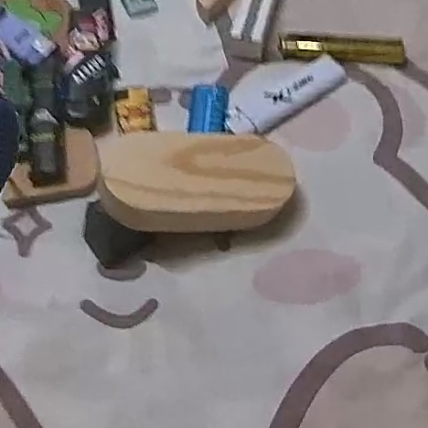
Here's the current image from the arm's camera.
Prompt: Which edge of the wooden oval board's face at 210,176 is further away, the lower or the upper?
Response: upper

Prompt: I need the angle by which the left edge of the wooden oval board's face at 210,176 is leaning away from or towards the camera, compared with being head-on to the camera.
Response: 13 degrees towards

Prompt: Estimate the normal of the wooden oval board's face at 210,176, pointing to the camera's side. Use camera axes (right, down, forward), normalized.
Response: (0.20, -0.37, -0.91)

